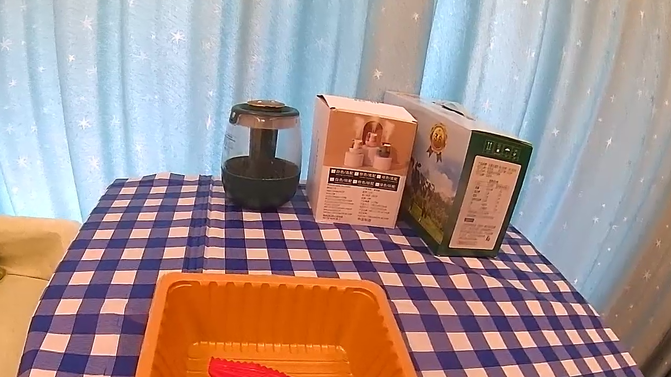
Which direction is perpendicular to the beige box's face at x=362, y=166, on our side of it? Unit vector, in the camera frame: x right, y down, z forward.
[0.16, 0.35, -0.92]

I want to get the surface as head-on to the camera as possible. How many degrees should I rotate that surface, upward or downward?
Turn it up by 18°.

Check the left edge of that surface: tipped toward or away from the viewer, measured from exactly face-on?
Toward.

